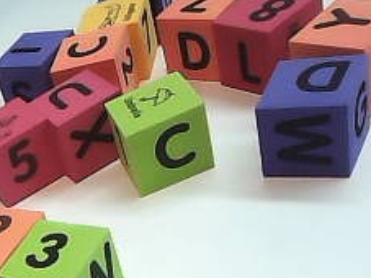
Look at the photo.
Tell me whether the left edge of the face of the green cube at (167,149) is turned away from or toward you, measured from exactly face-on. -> toward
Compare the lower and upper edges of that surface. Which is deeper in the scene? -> lower
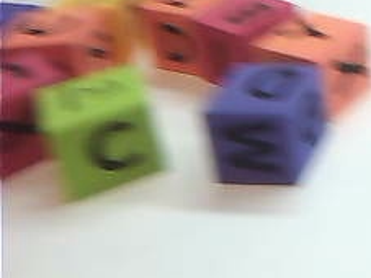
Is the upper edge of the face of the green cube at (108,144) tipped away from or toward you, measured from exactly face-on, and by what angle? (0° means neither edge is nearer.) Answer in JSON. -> {"direction": "toward", "degrees": 33}
